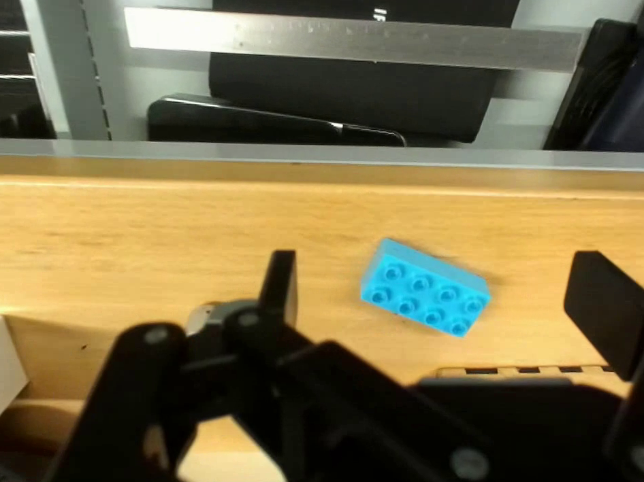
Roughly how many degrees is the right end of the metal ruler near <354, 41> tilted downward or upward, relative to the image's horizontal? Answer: downward by 4°
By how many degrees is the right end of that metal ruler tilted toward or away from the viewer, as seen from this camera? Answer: toward the viewer by 5°
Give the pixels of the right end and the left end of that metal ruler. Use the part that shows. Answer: <582, 55> and <125, 27>
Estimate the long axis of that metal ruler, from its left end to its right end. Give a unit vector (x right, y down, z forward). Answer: x=0.99, y=0.09, z=-0.11
